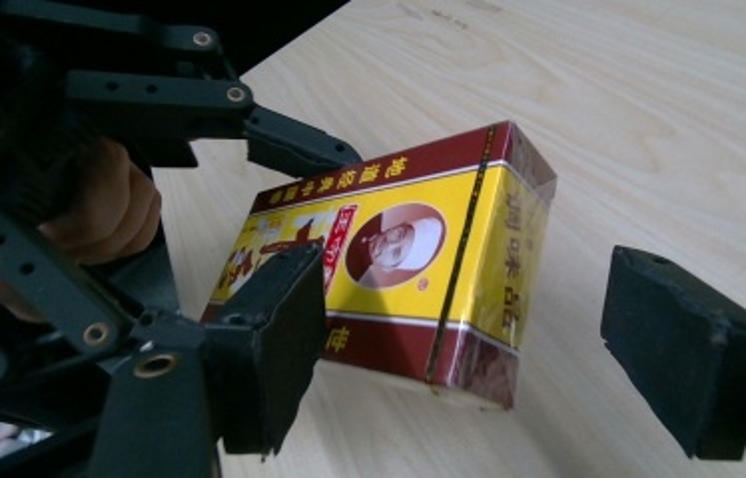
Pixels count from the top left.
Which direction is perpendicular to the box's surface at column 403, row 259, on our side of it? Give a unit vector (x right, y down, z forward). (-0.69, -0.40, -0.60)
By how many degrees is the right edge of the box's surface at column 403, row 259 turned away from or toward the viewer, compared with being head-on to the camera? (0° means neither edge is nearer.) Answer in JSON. {"direction": "toward", "degrees": 44}
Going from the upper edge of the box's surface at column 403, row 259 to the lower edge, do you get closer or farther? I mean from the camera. closer
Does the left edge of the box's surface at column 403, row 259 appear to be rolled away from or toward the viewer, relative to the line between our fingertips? away
